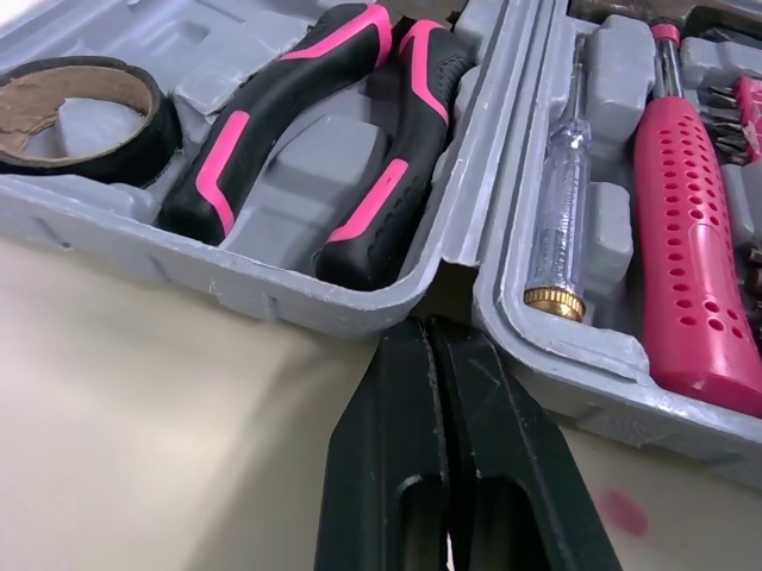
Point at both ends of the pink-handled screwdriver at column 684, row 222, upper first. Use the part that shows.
column 660, row 23 and column 706, row 415
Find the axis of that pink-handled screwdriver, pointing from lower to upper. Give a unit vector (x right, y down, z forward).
[0.30, -0.76, 0.58]
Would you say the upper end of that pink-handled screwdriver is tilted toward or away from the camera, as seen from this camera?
Away from the camera.
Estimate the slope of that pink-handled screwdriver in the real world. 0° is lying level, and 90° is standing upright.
5 degrees.
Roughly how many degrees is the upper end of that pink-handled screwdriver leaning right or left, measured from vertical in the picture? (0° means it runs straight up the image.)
Left by 7 degrees.
